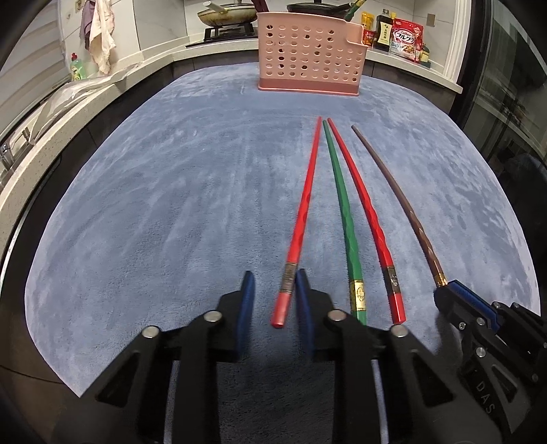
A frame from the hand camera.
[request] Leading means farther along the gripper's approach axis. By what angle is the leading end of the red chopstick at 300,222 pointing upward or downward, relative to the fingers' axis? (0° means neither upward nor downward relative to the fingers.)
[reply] 39° up
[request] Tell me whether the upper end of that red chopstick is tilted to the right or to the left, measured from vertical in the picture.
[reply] Right
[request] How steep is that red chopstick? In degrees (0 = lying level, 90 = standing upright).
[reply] 0°
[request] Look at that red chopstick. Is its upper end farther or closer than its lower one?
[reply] Farther
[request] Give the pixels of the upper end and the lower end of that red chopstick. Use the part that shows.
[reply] 320,116 and 276,327
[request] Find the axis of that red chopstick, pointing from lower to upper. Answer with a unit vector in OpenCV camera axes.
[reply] (0.24, -0.79, 0.56)
